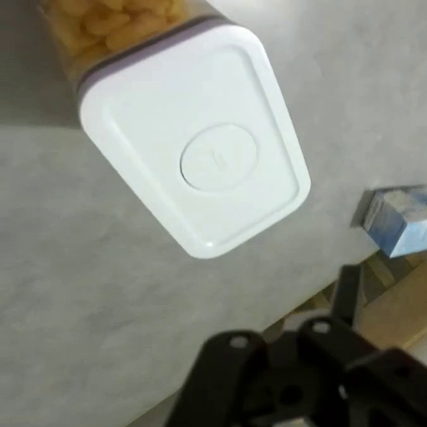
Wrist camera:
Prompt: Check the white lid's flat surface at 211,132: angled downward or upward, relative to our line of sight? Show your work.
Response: Normal (right, down, forward): [0.36, 0.61, -0.71]
Result: Downward

